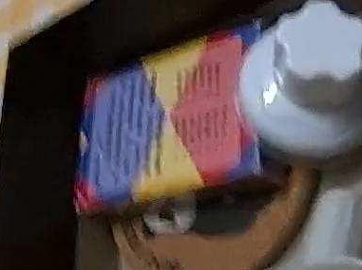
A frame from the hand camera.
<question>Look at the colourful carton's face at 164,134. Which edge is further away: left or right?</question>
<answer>left</answer>
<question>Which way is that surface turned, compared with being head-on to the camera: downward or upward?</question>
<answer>up</answer>
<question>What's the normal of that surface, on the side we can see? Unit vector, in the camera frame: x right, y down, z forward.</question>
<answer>x=-0.62, y=-0.32, z=-0.72</answer>
